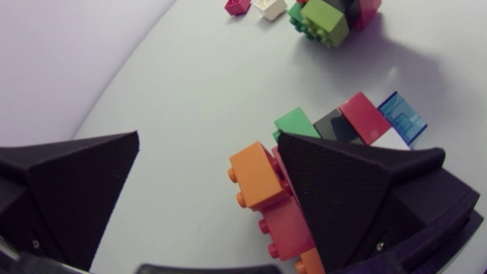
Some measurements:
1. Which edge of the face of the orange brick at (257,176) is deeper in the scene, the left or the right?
left
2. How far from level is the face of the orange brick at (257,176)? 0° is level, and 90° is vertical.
4°
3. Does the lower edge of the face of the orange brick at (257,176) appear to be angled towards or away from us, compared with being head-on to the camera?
towards
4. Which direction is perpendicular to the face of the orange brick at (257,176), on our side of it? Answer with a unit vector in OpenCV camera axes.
(-0.45, -0.41, -0.79)
